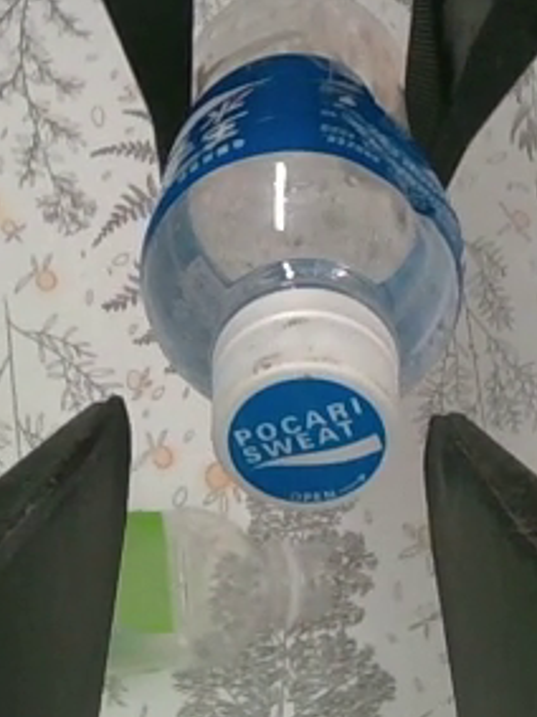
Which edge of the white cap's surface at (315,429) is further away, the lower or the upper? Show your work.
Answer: Normal (right, down, forward): [-0.03, 0.54, -0.84]
Result: the lower edge
